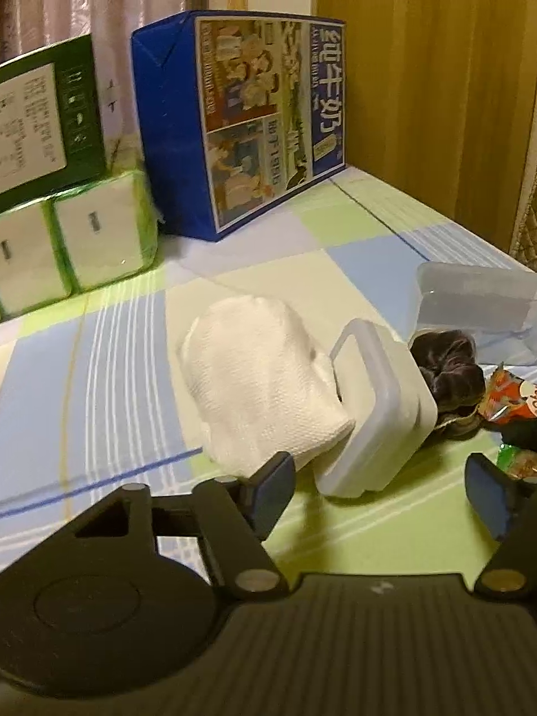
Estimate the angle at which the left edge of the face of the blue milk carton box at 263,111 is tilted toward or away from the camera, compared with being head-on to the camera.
toward by 52°
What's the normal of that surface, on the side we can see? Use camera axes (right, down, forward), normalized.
(0.81, 0.27, -0.52)
